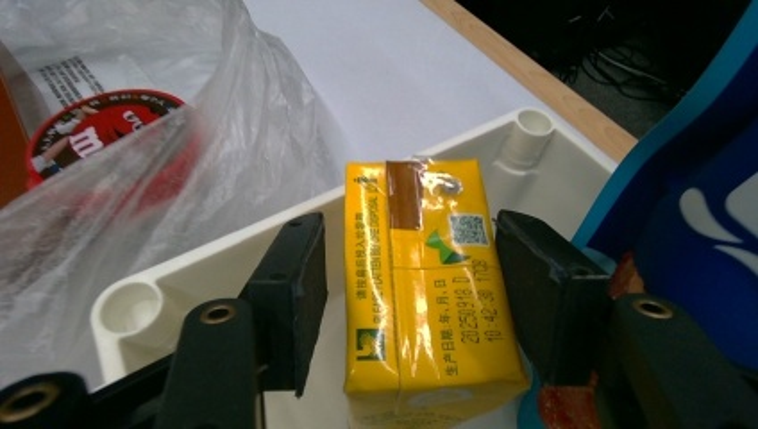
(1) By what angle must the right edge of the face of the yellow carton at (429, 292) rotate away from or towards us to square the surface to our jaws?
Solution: 0°
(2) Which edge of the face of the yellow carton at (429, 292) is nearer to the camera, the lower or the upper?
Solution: Lower
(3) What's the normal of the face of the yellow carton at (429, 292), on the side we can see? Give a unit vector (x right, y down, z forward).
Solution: x=0.02, y=-0.48, z=-0.88
